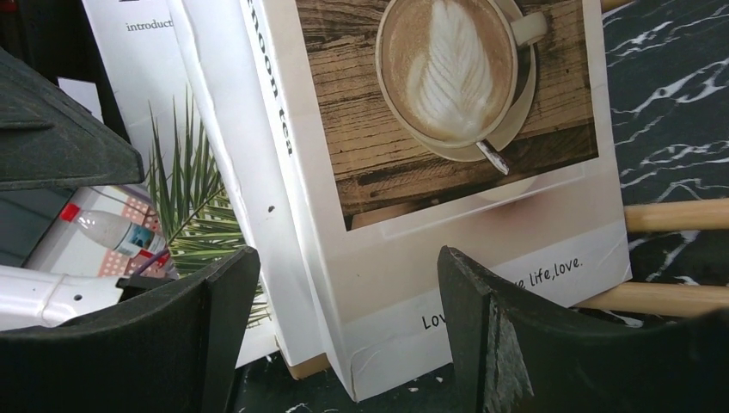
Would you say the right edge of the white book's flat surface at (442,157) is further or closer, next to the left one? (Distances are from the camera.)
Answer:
further
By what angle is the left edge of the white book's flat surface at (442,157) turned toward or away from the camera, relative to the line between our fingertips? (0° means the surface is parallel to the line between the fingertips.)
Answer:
14° toward
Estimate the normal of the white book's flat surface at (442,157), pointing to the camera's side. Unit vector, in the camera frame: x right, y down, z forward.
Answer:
(0.25, 0.06, -0.97)
